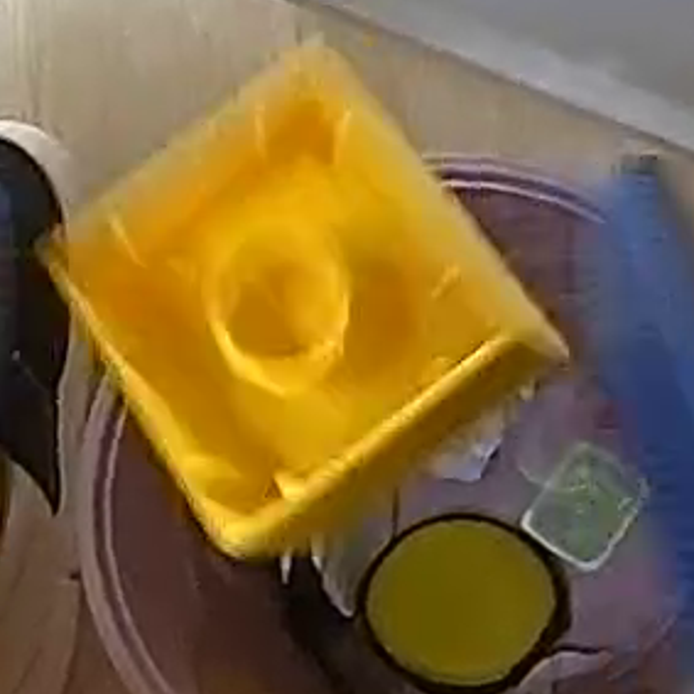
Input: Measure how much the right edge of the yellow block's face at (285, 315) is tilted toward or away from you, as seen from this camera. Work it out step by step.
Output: Normal (right, down, forward): (-0.07, 0.01, -1.00)
Result: 6 degrees toward me.
